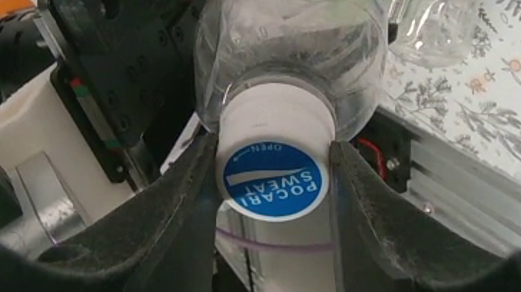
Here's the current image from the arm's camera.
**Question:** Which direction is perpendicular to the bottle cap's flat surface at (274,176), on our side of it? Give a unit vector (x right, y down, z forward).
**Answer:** (-0.07, 0.54, -0.84)

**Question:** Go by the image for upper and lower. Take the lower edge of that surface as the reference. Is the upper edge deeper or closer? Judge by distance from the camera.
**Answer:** Closer.

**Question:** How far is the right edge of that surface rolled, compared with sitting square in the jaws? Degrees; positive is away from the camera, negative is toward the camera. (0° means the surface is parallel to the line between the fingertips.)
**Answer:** -2

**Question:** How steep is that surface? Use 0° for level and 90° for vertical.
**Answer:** 57°.

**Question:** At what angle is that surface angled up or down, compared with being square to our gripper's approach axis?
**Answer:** 24° up.

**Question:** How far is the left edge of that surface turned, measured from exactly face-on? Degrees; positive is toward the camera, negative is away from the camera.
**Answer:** -4

